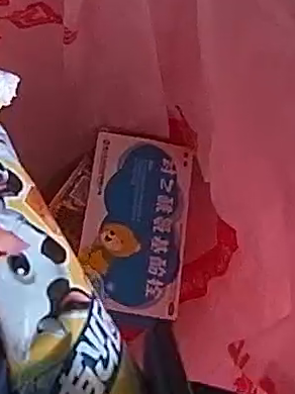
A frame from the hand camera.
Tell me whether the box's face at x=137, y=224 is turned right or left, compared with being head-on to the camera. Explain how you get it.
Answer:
Normal (right, down, forward): (0.17, -0.37, -0.91)
Result: right
